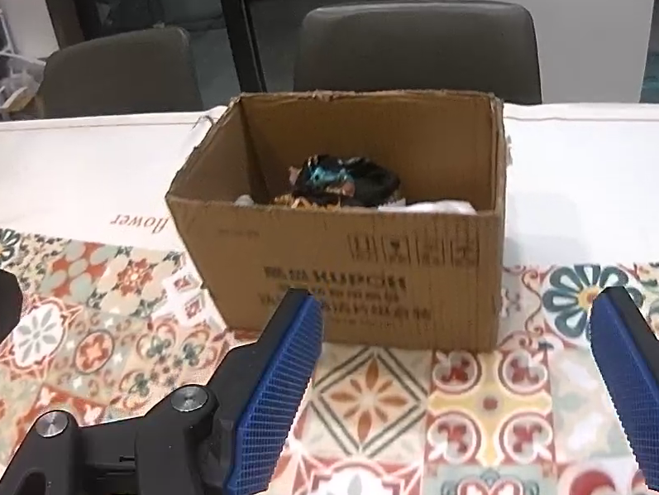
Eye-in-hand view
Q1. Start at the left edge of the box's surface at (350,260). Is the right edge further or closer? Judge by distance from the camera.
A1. closer

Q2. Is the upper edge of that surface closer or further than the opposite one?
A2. closer

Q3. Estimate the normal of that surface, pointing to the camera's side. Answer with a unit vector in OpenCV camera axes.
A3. (-0.25, 0.72, -0.65)

